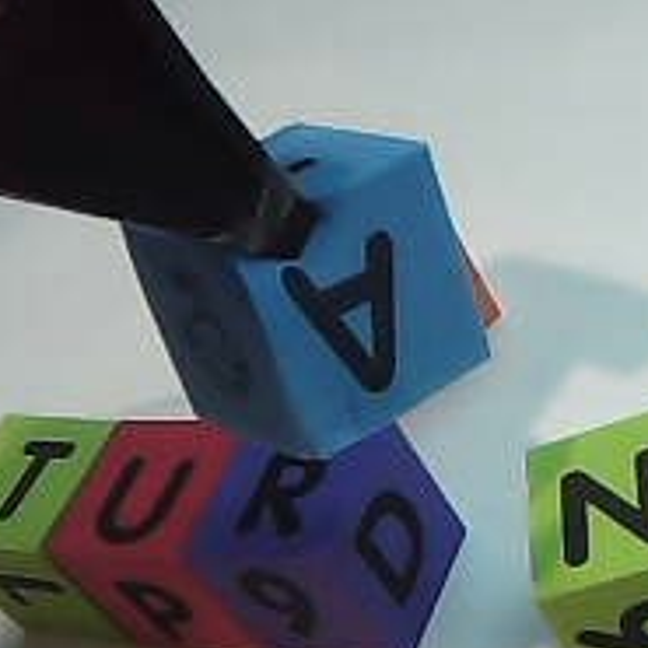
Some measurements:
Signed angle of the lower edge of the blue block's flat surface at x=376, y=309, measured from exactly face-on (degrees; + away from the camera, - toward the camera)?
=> 10
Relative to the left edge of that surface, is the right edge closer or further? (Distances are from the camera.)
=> further
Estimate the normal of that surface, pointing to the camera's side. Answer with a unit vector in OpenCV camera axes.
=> [0.59, 0.14, -0.79]
